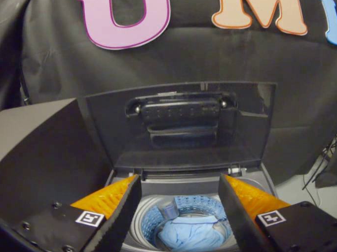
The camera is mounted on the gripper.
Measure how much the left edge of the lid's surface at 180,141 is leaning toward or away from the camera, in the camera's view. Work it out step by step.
Normal (right, down, forward): (-0.09, 0.51, -0.86)
Result: 1 degree away.
